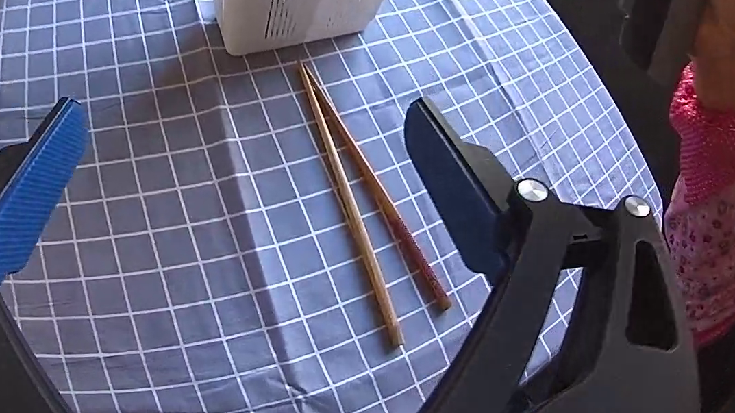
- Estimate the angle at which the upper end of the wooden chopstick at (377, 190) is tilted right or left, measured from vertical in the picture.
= 30 deg left
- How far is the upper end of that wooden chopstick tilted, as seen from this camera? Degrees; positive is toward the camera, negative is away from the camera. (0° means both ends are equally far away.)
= -5
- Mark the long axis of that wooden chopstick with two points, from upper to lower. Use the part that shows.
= (306, 68) and (446, 309)
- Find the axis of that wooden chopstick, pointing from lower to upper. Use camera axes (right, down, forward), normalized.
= x=-0.49, y=-0.87, z=0.06
